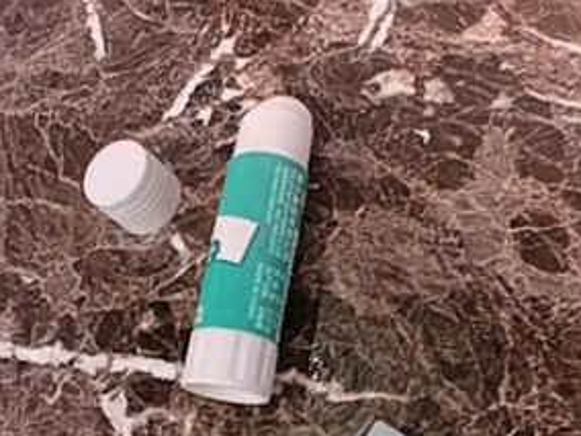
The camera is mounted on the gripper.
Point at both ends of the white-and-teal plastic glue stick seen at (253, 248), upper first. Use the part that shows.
(281, 95) and (226, 401)
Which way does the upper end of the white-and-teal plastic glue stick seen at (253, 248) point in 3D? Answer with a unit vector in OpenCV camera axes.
x=0.15, y=-0.90, z=0.42
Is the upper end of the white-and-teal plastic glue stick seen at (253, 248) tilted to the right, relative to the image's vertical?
Yes
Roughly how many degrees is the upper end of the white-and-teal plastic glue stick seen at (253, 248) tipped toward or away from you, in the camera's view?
Away from me by 23°
